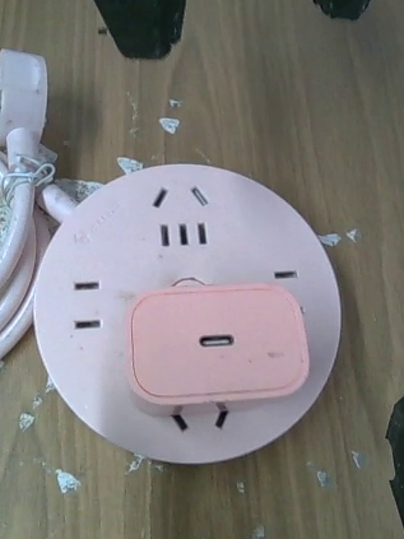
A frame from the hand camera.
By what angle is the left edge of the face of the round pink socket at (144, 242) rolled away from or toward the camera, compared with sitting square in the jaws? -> 4 degrees toward
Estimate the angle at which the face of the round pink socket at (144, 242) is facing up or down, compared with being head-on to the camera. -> 22 degrees up
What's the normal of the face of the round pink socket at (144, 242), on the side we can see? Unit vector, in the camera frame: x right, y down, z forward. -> x=0.12, y=-0.33, z=-0.94
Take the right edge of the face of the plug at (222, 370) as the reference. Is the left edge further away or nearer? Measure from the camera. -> nearer
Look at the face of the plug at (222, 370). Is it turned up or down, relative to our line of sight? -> up
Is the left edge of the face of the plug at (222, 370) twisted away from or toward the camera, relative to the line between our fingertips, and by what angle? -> 5 degrees toward
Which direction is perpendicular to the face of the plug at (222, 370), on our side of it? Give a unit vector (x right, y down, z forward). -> x=0.13, y=-0.33, z=-0.93
